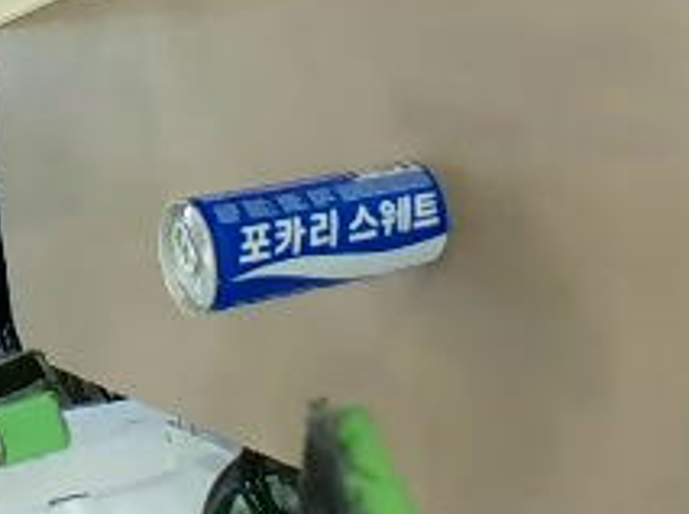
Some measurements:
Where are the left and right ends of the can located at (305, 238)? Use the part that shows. (161, 267) and (449, 208)
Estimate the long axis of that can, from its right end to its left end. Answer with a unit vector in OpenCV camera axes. (-0.87, 0.18, -0.46)
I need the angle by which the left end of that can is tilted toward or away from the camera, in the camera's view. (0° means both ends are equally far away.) Toward the camera by 26 deg
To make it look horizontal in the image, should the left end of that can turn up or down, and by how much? Turn it up by 12 deg
